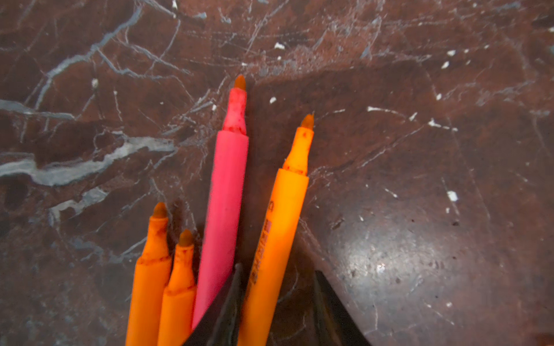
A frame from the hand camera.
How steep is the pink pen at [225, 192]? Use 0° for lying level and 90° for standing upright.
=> 2 deg
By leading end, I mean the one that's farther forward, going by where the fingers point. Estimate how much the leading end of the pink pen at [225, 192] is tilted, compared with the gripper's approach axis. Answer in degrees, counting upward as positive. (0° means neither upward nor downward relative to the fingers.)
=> 62
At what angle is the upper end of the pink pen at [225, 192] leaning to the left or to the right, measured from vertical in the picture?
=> To the right by 8 deg
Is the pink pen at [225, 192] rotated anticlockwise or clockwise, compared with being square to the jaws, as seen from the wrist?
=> Clockwise
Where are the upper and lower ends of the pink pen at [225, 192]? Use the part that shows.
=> [241, 75] and [207, 328]
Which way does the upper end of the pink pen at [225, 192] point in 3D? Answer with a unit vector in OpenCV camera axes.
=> x=0.14, y=-0.99, z=0.03
